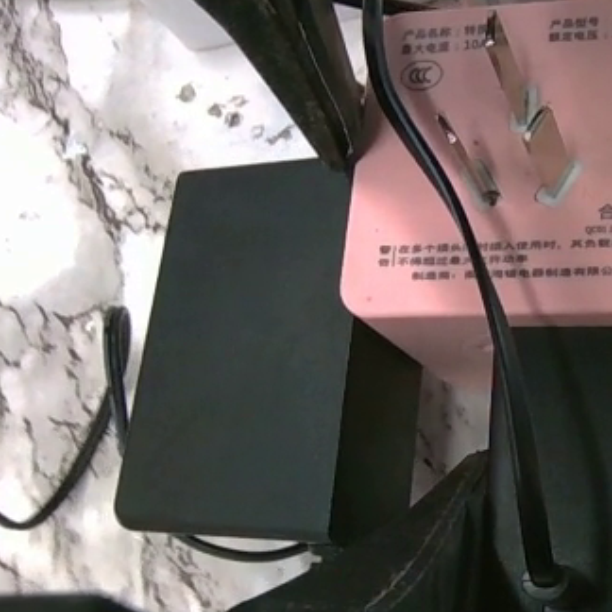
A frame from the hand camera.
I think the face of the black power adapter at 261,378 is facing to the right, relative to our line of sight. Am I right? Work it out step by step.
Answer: Normal (right, down, forward): x=-0.50, y=-0.32, z=-0.81
Result: No.
